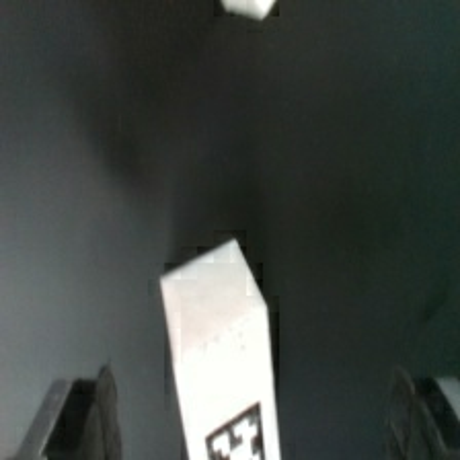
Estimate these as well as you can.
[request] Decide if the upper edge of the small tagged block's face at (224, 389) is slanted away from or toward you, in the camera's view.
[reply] toward me
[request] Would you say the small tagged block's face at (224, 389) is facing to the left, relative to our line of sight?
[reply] no
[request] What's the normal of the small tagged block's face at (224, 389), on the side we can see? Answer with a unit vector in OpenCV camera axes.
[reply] x=0.31, y=0.38, z=-0.87
